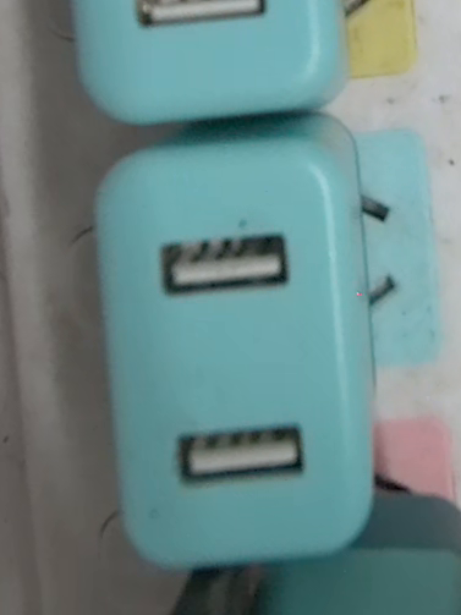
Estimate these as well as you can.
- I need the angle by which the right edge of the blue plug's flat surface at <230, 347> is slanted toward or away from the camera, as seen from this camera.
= 7° toward
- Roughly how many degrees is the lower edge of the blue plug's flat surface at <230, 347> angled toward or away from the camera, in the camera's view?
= 18° away
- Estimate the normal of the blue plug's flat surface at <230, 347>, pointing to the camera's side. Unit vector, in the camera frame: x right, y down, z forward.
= [-0.12, 0.26, -0.96]
